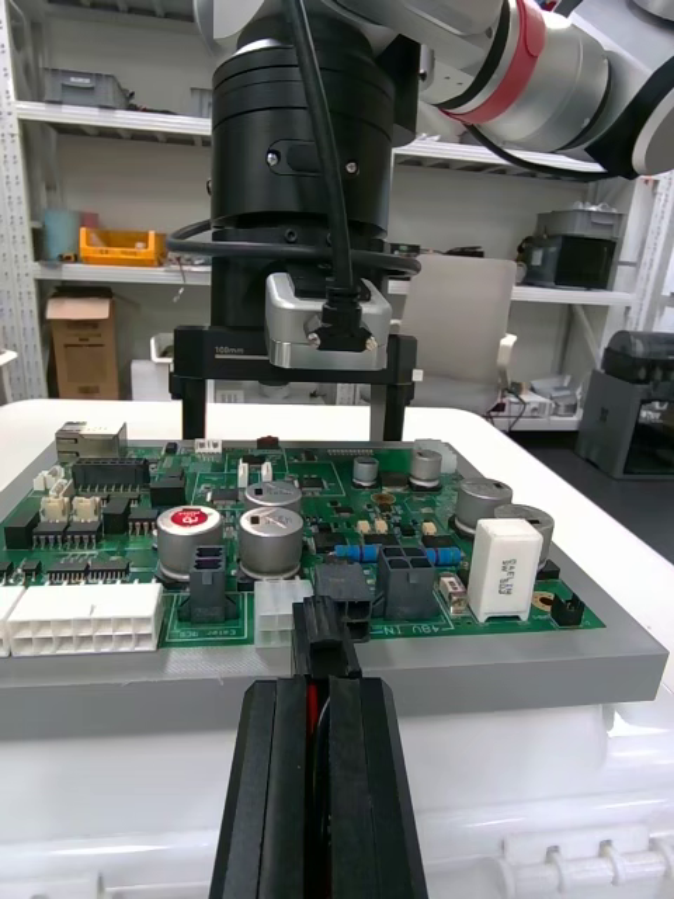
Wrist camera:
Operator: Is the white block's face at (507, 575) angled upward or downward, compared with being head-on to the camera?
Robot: Down
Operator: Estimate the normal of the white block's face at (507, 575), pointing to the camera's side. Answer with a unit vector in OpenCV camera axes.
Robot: [0.05, 0.27, -0.96]
